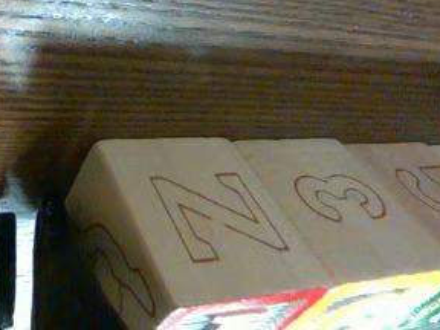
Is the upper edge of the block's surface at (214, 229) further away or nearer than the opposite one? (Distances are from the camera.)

Further away.

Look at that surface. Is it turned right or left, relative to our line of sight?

Right.

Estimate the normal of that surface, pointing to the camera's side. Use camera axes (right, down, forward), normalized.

(0.51, -0.63, -0.58)

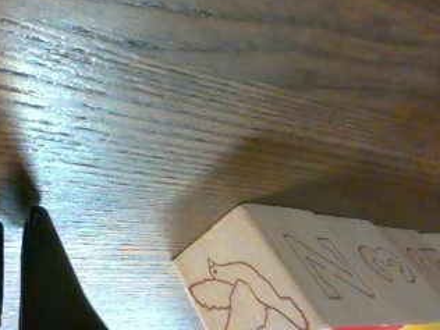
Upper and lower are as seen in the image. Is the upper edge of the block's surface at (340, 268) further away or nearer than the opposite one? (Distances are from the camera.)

Further away.

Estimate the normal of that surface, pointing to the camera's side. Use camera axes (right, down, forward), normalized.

(0.66, -0.61, -0.44)

